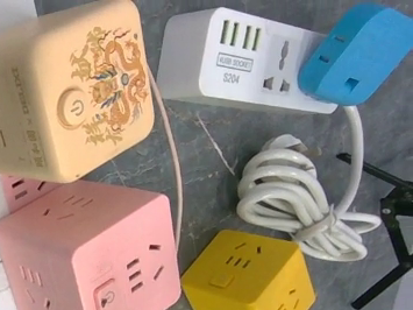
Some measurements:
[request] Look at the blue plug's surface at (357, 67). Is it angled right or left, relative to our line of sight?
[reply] right
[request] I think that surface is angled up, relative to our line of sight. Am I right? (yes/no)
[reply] no
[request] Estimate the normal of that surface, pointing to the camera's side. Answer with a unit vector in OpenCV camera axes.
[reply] (0.62, 0.55, -0.56)
